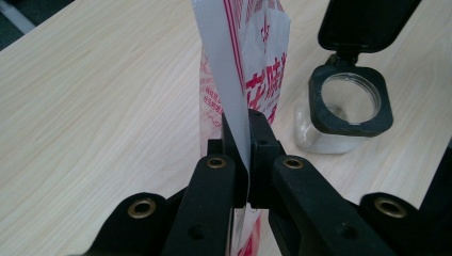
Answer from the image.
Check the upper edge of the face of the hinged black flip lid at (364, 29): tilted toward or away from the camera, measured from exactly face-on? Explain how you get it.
Normal (right, down, forward): (-0.08, 0.80, -0.60)
Result: toward
